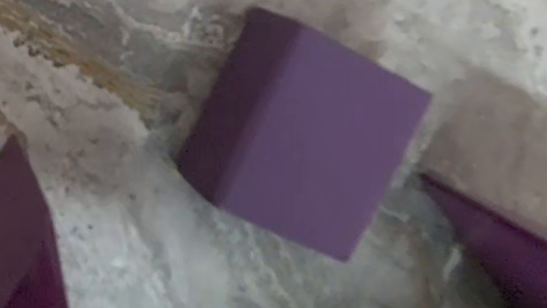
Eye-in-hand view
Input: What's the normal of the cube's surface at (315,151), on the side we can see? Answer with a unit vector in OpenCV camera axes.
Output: [0.49, 0.35, -0.80]
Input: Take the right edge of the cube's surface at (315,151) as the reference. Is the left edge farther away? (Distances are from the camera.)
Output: No
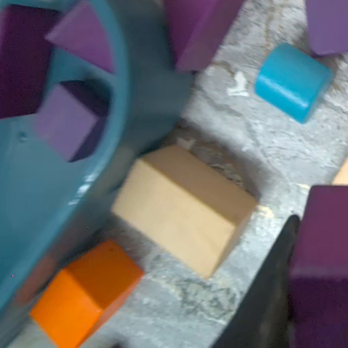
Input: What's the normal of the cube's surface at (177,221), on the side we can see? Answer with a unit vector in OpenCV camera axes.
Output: [-0.55, 0.26, -0.80]
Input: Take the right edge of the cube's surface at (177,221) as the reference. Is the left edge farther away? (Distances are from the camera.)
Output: Yes
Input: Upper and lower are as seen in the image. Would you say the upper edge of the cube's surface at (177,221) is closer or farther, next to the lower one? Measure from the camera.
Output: Closer
